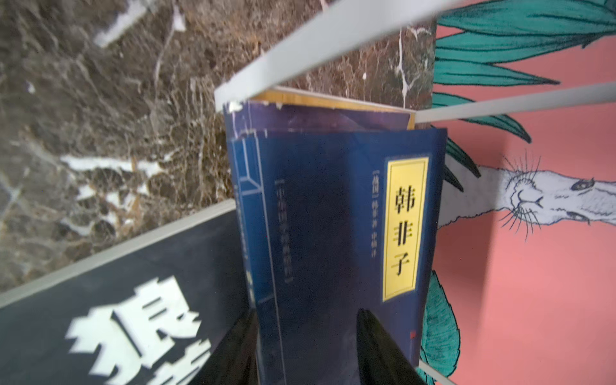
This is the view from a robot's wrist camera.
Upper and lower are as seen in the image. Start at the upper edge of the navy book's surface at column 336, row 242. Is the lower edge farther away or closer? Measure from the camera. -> Farther away
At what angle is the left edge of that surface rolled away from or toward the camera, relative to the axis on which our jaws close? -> 27° toward
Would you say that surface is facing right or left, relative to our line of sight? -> Right
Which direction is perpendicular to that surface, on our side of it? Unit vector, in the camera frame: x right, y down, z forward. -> [0.48, 0.15, -0.86]
